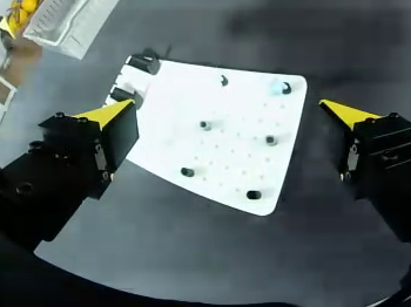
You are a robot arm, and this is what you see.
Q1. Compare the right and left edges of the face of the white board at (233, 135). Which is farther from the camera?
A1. left

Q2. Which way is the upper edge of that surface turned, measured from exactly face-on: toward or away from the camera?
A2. away

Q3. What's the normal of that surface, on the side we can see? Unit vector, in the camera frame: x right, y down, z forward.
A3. x=-0.46, y=-0.20, z=-0.86

